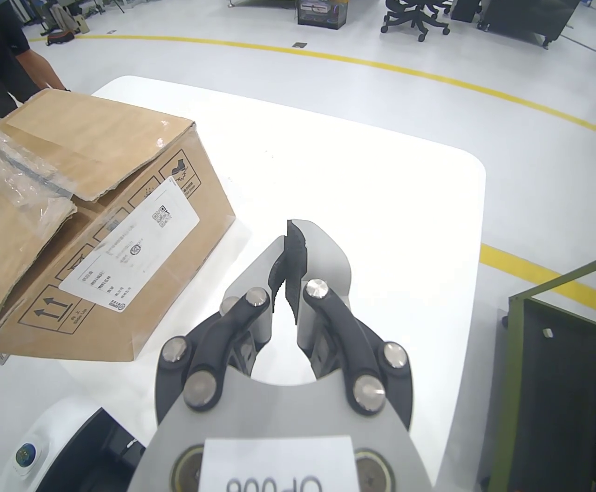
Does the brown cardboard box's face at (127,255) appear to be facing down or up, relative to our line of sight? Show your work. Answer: Normal (right, down, forward): x=0.89, y=0.40, z=-0.23
Result: down
